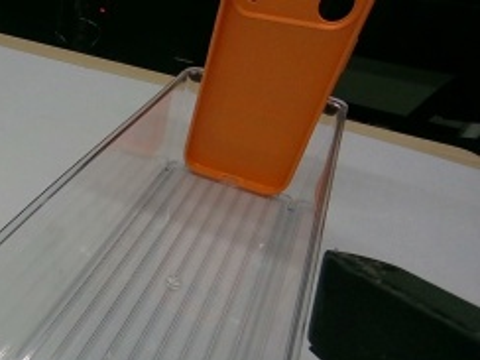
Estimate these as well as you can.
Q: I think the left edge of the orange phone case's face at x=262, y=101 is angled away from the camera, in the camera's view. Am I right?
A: Yep.
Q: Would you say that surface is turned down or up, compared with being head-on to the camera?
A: Down.
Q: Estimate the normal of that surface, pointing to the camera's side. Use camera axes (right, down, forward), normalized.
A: x=-0.20, y=0.43, z=-0.88
